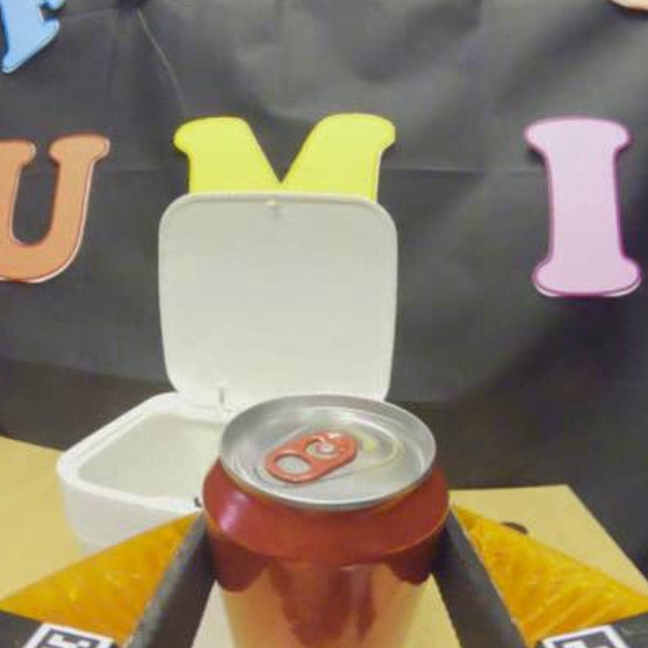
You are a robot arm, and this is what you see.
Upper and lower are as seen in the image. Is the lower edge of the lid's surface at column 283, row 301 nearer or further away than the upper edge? Further away.
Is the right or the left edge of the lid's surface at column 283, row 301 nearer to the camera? The right edge.
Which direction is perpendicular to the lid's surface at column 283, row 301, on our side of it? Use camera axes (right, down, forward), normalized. (-0.16, 0.28, -0.95)
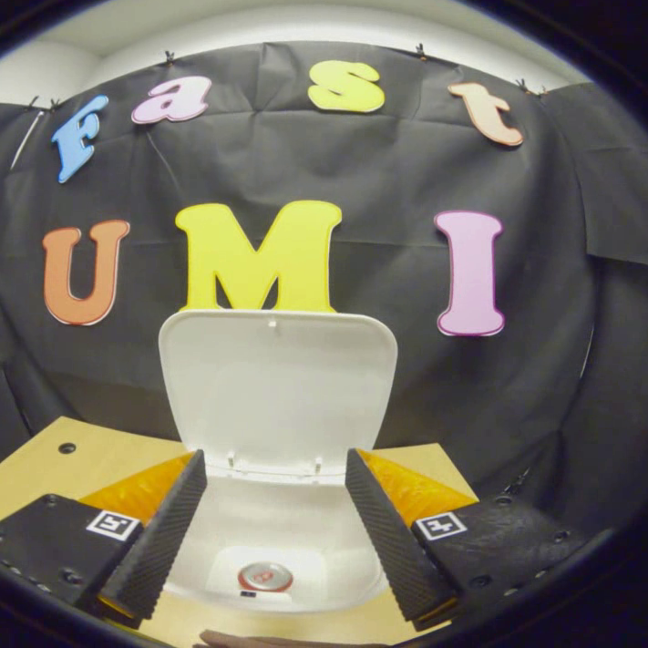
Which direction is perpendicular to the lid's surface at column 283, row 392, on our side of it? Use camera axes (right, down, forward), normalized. (0.04, 0.32, -0.95)
